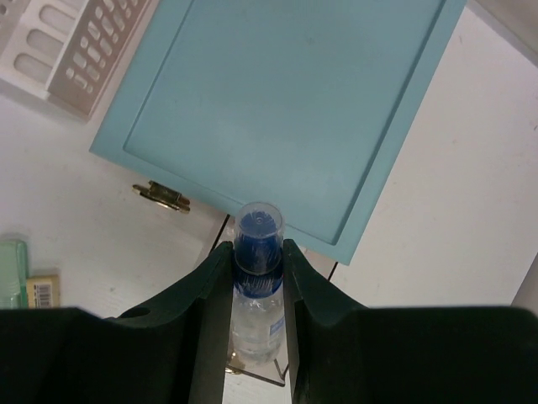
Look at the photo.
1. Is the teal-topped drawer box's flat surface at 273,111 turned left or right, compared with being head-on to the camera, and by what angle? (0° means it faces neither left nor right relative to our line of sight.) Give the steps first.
Normal (right, down, forward): [0.21, 0.07, -0.98]
Result: 13 deg right
